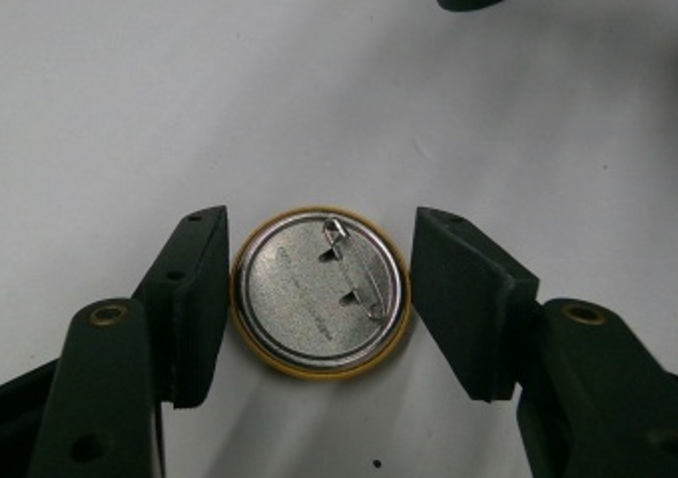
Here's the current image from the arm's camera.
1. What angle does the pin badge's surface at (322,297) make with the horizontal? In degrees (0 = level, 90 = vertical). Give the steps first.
Normal (right, down, forward): [0.13, -0.41, -0.90]
Up: [0.12, -0.46, -0.88]
Result: 3 deg
